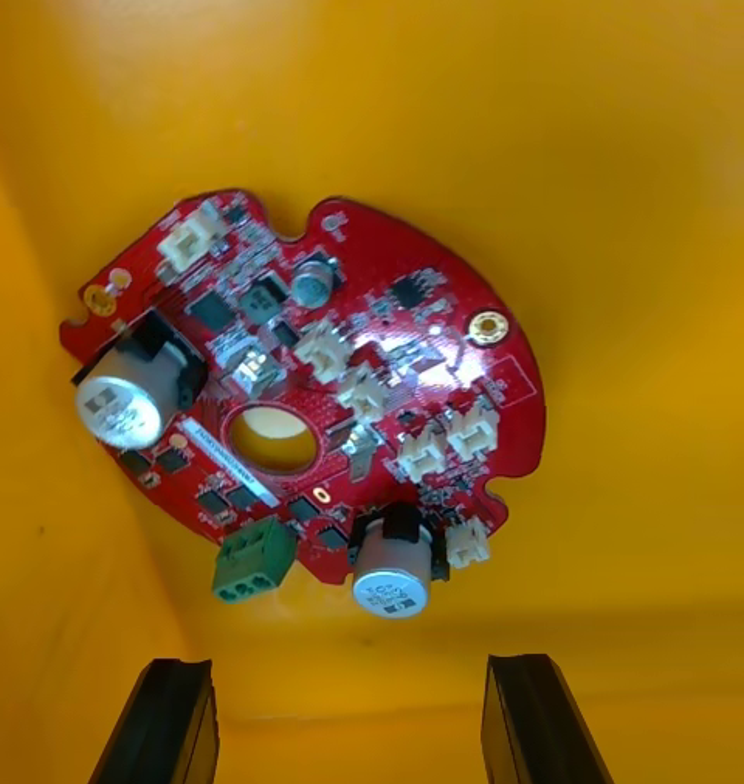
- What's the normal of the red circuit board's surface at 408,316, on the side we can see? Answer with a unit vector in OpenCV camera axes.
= (-0.11, 0.58, -0.81)
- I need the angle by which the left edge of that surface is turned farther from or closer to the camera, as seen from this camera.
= 4° farther.
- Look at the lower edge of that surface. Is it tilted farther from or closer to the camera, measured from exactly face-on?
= Farther.
